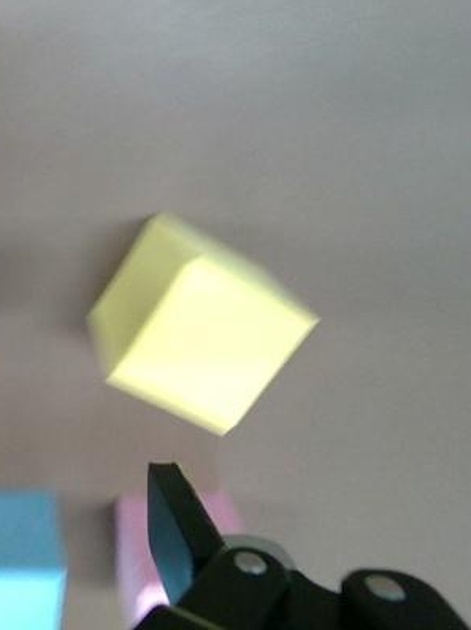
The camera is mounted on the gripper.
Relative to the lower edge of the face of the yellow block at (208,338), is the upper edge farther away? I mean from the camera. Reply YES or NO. NO
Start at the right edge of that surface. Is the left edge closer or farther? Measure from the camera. closer
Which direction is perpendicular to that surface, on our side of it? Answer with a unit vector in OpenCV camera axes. [0.32, 0.43, -0.84]
